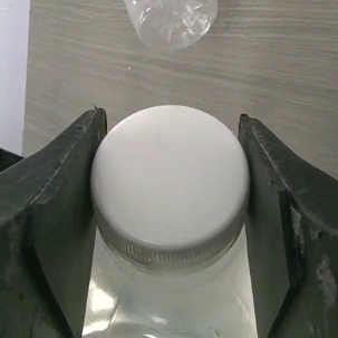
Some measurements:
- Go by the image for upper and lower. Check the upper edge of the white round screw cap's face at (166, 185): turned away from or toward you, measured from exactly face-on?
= away from me
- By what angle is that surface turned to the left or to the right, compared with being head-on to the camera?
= to the left by 4°
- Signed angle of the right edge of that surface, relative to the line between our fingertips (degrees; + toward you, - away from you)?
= 3
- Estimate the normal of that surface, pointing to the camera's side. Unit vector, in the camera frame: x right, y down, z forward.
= x=-0.07, y=-0.40, z=-0.92
